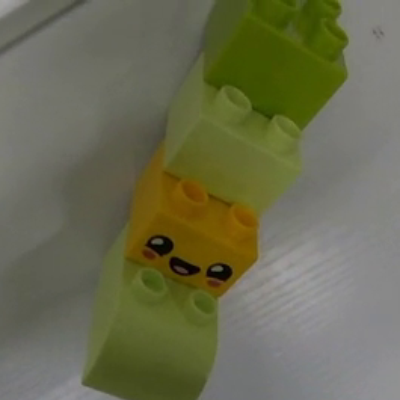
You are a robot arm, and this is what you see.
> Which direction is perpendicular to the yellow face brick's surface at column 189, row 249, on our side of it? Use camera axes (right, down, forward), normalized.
x=0.03, y=0.55, z=-0.83
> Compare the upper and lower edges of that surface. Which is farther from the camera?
the lower edge
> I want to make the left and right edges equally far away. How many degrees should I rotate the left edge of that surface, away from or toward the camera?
turn it 1 degree away from the camera
